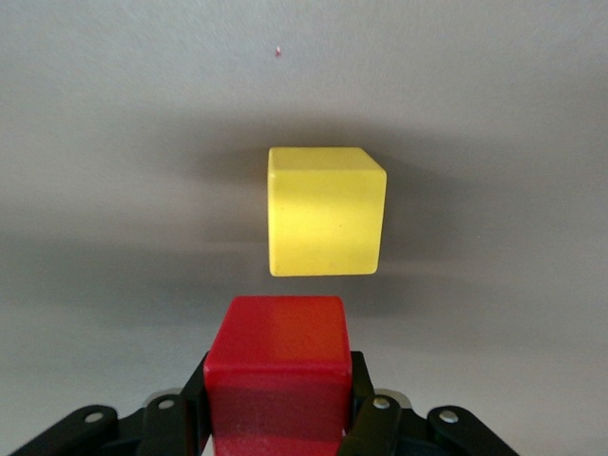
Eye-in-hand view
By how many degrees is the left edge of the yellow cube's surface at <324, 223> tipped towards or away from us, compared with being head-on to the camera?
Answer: 8 deg towards
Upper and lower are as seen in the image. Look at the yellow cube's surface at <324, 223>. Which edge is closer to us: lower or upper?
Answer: upper
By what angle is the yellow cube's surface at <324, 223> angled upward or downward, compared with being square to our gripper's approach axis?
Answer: 19 deg down
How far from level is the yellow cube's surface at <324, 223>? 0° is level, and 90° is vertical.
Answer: 1 deg
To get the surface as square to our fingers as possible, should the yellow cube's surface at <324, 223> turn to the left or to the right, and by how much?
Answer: turn it 5 deg left
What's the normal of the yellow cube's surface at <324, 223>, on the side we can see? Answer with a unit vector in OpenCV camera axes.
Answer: [0.09, 0.39, -0.92]
